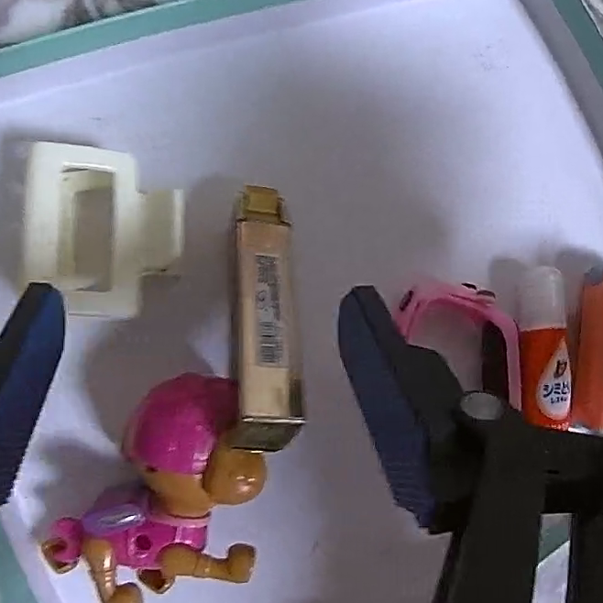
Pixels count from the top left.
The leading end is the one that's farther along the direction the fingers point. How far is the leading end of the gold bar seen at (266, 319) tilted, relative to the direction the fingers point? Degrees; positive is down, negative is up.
-23
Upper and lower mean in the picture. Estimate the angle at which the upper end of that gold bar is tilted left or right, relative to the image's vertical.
Left by 2 degrees.
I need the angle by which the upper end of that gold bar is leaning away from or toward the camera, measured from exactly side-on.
Away from the camera by 36 degrees.
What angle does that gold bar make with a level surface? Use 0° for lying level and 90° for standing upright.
30 degrees.
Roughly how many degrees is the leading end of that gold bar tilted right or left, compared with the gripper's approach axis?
Right by 3 degrees.
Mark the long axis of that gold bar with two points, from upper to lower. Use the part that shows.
(259, 185) and (270, 452)
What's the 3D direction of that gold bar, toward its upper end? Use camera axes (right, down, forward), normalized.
(-0.08, -0.81, 0.58)
